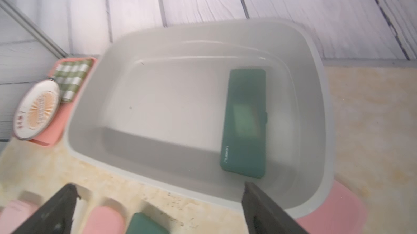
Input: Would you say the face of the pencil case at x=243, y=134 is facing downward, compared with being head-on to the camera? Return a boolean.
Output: False
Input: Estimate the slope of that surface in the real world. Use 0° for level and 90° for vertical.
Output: 4°.
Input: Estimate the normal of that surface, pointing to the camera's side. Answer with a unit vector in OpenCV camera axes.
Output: (-0.15, -0.38, -0.91)
